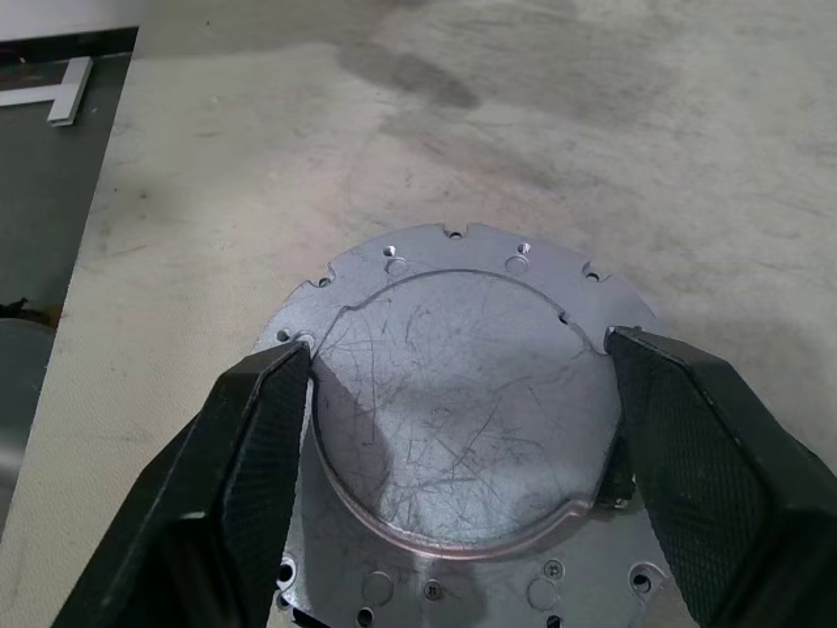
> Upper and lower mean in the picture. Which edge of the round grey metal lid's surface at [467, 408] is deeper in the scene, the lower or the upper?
Upper.
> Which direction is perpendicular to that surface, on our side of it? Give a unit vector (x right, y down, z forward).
(-0.06, -0.48, -0.87)
